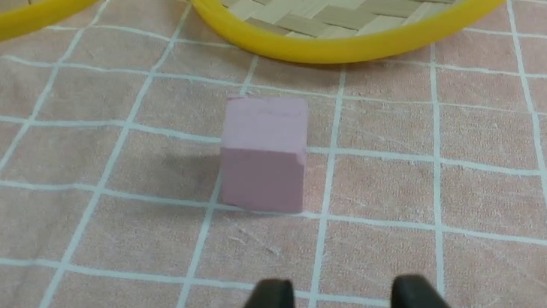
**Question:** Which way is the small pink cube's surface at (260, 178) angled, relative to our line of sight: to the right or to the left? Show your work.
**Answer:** Normal (right, down, forward): [-0.14, 0.69, -0.71]
Result: left

